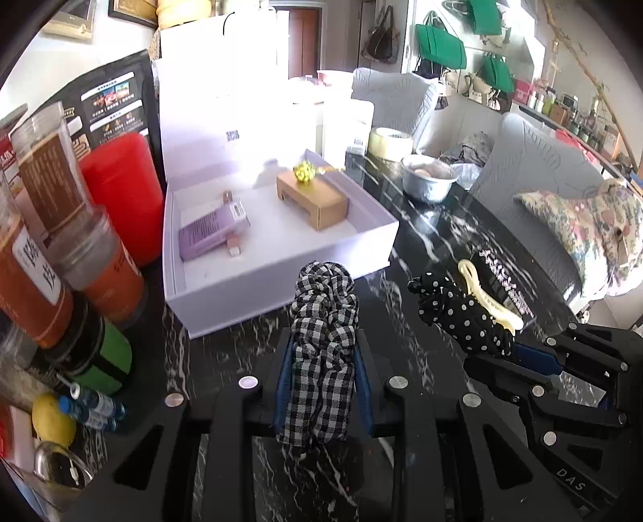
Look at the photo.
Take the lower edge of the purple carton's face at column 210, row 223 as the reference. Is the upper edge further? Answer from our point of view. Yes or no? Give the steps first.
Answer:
Normal (right, down, forward): [-0.14, -0.60, -0.79]
Result: Yes.
